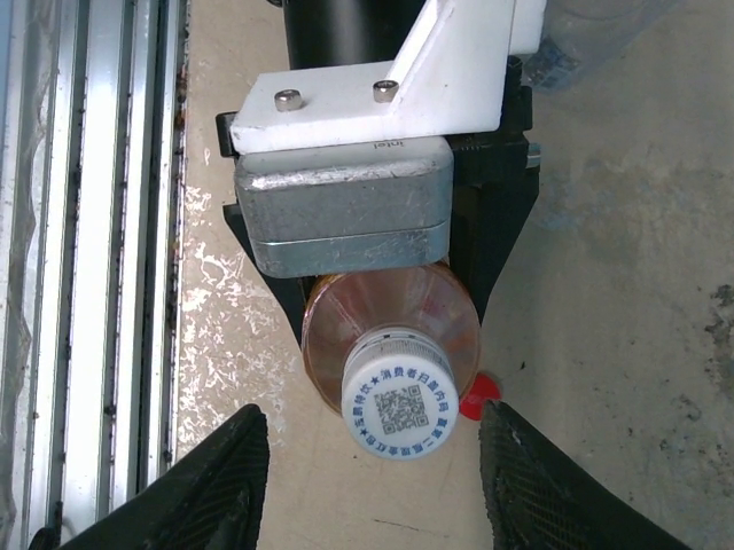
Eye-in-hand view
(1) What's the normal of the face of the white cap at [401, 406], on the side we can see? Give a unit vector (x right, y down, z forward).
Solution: (-0.01, 0.20, -0.98)
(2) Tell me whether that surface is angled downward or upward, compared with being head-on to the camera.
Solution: Down.
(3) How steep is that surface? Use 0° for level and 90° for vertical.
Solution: 16°.
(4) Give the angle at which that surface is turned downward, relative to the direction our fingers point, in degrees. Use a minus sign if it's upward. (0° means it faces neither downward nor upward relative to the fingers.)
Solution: -17
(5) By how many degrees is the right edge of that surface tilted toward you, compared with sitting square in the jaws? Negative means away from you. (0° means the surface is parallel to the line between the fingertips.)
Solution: -1
